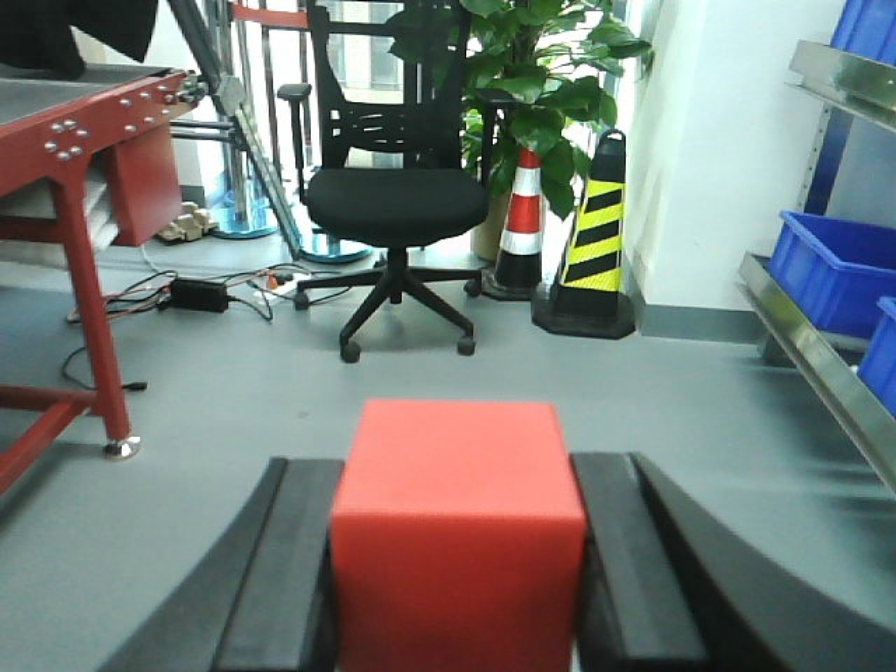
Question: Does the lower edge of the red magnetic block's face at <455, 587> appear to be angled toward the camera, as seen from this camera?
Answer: no

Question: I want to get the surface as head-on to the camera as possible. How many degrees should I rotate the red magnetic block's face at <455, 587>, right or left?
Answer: turn it 1 degree left

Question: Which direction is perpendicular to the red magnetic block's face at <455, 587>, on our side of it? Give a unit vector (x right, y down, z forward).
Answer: (0.00, 0.35, -0.94)

